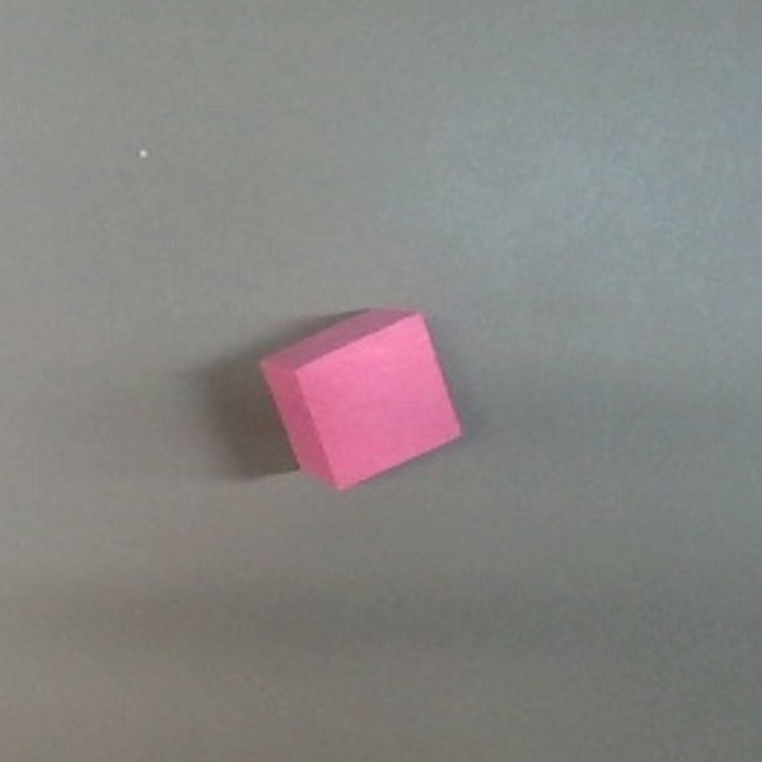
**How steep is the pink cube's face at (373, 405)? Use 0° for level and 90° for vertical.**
1°.

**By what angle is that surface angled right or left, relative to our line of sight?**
Right by 18°.

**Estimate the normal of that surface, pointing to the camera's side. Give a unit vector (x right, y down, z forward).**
[0.32, 0.08, -0.94]

